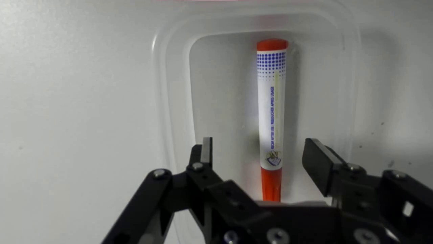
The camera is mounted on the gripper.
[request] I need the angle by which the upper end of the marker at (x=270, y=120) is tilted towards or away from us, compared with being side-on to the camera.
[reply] 26° towards
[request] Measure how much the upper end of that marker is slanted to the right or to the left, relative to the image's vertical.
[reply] 0°
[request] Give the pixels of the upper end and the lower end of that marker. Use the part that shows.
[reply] (x=270, y=38) and (x=271, y=200)
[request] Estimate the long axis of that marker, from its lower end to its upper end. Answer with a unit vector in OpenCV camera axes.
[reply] [-0.09, -0.92, -0.39]
